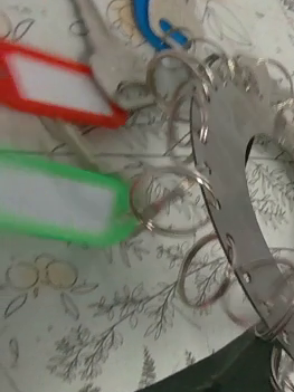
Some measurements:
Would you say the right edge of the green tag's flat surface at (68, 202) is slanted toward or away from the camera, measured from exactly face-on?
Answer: Away.
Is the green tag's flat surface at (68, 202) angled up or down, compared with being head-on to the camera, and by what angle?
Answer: Up by 9 degrees.
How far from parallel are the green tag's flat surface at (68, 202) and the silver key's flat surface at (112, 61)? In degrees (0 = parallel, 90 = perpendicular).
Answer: 1 degree.
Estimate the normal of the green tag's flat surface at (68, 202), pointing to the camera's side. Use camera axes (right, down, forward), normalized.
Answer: x=0.49, y=-0.15, z=-0.86
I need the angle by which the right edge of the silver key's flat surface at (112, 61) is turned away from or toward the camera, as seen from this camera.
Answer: Away by 29 degrees.
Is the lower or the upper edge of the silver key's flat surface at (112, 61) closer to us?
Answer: Lower.
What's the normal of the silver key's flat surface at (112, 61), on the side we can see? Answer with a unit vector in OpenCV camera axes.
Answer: x=0.48, y=-0.17, z=-0.86
